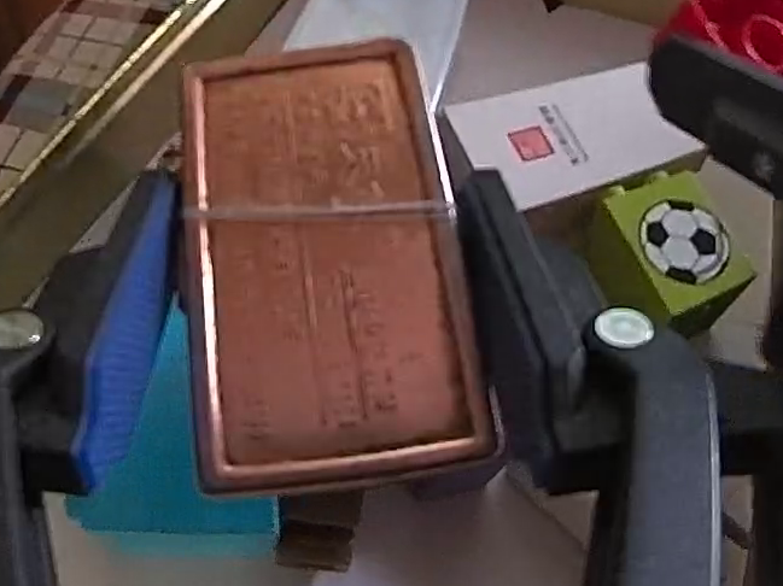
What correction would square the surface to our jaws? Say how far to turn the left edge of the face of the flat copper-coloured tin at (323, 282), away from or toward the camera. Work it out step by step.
Normal (right, down, forward): (0.02, -0.32, -0.95)
Line between the fingertips: (0.99, -0.02, 0.11)
Result: Turn it toward the camera by 5 deg
